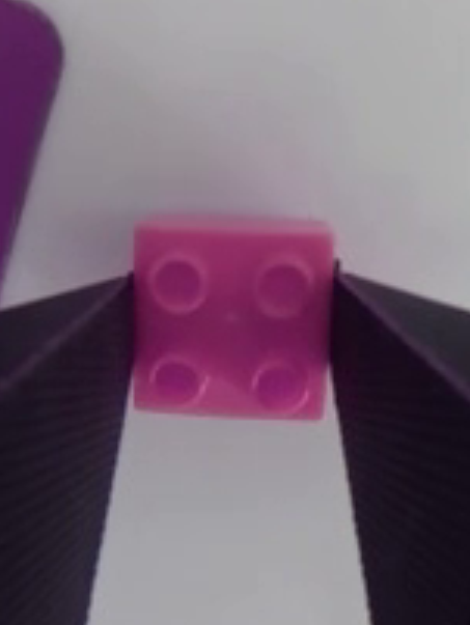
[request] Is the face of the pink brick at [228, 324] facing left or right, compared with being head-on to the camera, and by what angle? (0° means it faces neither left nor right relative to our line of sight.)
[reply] 3 degrees left
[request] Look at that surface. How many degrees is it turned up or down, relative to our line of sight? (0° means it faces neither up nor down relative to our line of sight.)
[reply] 16 degrees down
